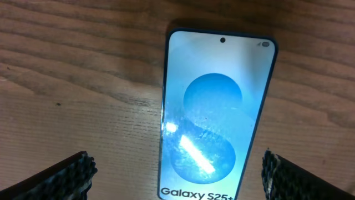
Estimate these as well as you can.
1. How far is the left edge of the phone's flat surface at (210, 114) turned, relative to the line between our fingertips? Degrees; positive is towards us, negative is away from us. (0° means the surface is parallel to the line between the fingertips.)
-3
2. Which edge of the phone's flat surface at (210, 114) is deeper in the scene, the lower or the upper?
lower
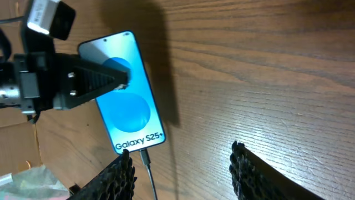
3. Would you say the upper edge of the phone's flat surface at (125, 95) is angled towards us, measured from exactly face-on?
yes
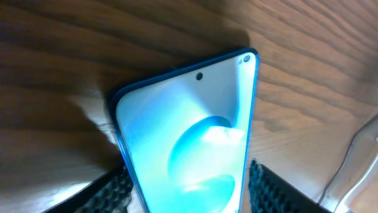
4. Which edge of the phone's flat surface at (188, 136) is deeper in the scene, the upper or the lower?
lower
